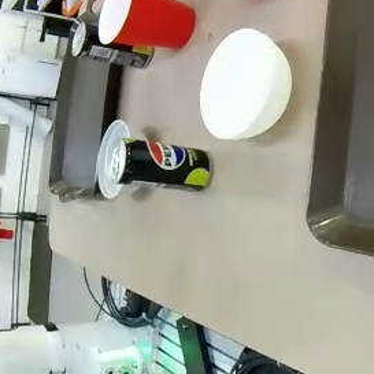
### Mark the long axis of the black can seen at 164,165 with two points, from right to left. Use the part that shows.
211,173 and 116,157

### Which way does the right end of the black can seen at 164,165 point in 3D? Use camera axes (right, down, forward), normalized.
x=0.86, y=0.13, z=0.50

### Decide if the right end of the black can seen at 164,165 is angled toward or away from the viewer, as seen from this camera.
away

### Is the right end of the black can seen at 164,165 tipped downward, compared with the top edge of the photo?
yes

